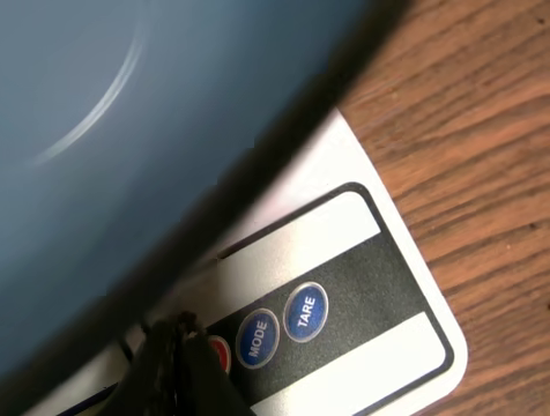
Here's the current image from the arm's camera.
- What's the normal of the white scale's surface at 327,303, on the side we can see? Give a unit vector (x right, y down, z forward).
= x=0.24, y=-0.02, z=-0.97
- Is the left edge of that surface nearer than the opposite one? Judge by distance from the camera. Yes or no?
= yes
